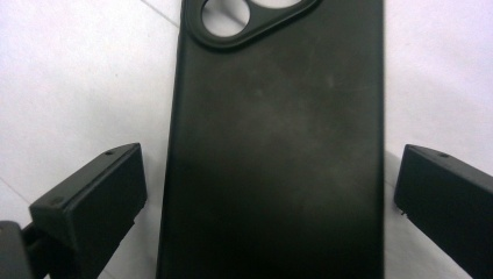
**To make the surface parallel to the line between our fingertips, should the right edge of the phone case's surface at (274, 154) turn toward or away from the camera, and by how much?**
Turn it away from the camera by 2 degrees.

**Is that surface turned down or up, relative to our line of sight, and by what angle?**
Up by 1 degree.

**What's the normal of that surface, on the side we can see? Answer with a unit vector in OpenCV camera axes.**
(-0.03, -0.07, -1.00)

